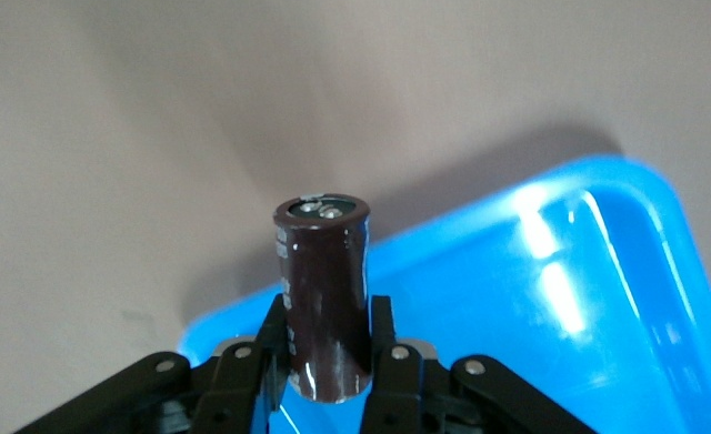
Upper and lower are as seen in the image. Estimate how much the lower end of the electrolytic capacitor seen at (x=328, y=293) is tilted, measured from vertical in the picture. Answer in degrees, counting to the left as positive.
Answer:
-2
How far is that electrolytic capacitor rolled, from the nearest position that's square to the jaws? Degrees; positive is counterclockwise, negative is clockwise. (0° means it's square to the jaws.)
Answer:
0
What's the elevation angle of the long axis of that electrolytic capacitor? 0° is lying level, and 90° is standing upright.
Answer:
5°.
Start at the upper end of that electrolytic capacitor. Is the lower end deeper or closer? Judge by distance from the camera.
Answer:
Deeper.
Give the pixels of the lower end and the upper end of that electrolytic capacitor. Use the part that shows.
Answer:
(x=331, y=403) and (x=325, y=194)
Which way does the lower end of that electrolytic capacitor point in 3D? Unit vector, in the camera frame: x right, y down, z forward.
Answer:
(0.02, 0.96, 0.27)
